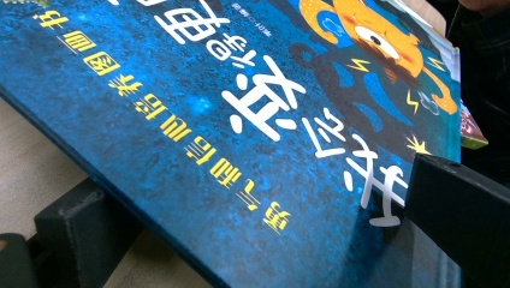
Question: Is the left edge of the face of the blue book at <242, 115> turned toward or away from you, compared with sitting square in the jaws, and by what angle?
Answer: 24° toward

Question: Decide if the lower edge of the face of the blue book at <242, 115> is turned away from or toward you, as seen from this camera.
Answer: toward

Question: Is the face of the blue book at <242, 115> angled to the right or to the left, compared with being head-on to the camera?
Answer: right

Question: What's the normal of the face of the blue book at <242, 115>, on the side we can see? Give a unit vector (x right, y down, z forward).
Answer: x=0.41, y=-0.49, z=-0.77

